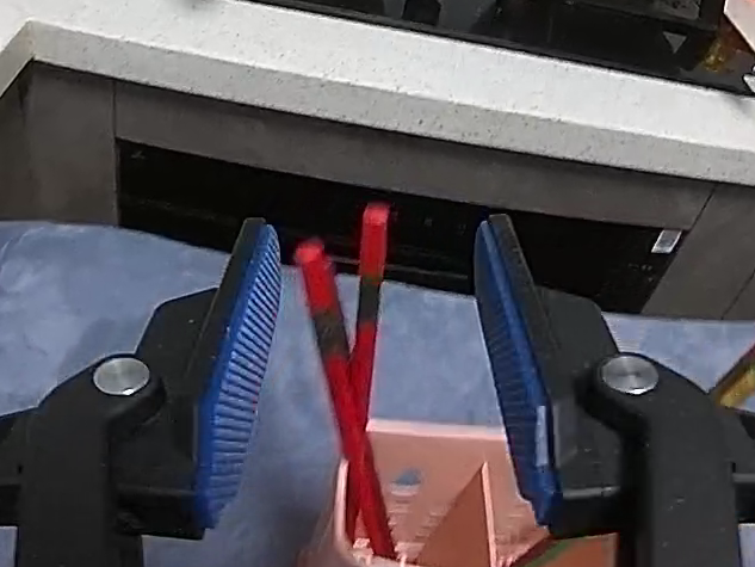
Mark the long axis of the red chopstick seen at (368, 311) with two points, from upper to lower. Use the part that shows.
(377, 203) and (358, 419)
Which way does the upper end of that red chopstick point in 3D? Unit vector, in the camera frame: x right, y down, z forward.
(0.08, -0.88, -0.47)
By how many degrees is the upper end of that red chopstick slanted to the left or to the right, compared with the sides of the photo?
5 degrees right
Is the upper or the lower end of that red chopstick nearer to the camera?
upper
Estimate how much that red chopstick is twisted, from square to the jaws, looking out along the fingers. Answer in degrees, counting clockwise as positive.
4
